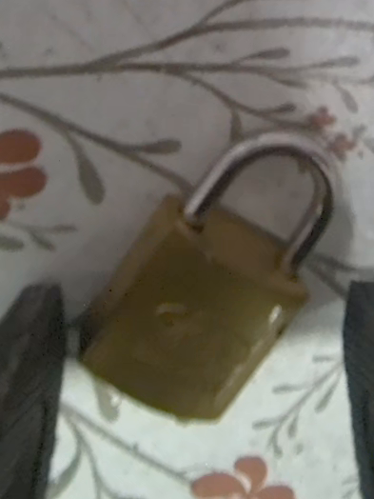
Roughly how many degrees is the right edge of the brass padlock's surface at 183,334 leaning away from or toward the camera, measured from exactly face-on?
6 degrees away
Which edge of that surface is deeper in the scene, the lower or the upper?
lower
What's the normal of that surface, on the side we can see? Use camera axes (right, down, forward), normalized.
x=0.08, y=0.63, z=-0.77
